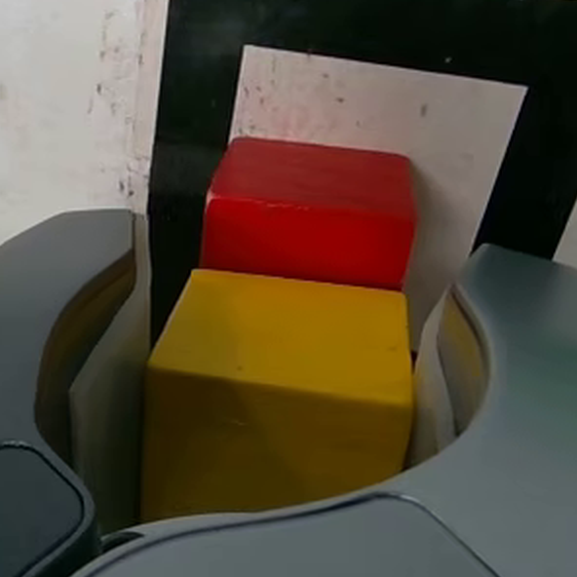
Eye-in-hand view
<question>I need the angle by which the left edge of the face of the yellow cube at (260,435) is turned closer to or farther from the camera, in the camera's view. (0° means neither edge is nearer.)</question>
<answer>farther by 5 degrees</answer>
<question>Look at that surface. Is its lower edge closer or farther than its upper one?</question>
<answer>farther</answer>
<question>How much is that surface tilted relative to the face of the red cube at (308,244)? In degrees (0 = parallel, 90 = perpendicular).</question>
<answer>3 degrees</answer>
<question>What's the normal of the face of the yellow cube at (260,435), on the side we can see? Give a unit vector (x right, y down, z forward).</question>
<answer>x=-0.04, y=0.32, z=-0.95</answer>
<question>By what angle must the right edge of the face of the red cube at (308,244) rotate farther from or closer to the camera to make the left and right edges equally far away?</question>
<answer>turn it closer to the camera by 2 degrees</answer>
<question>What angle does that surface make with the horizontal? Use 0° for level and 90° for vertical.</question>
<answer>9 degrees</answer>
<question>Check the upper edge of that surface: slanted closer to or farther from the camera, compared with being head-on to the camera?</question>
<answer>closer</answer>
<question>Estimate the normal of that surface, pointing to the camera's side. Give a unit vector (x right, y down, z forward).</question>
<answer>x=0.02, y=0.32, z=-0.95</answer>
